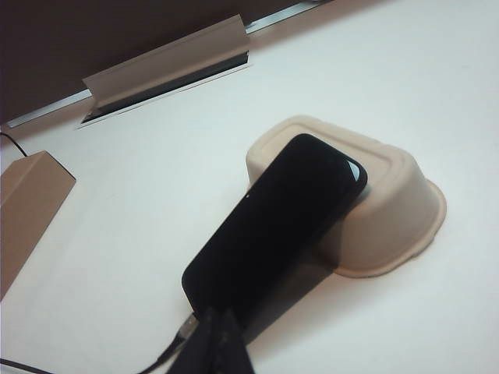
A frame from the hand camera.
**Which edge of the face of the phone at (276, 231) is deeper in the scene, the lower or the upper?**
upper

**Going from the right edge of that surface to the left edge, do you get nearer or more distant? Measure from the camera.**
more distant

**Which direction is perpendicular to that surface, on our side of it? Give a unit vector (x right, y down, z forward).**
(-0.57, -0.40, -0.72)

